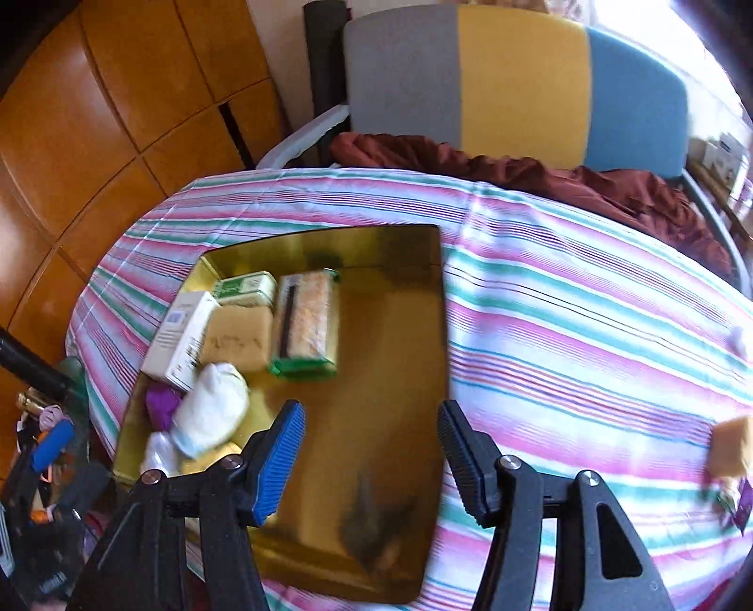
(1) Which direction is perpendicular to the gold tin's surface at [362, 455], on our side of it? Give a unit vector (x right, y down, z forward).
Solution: [-0.16, -0.59, -0.79]
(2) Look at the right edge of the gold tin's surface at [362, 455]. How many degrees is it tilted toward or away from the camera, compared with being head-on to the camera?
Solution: 12° toward
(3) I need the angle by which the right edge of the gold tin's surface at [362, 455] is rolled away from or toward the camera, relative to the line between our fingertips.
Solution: 11° toward
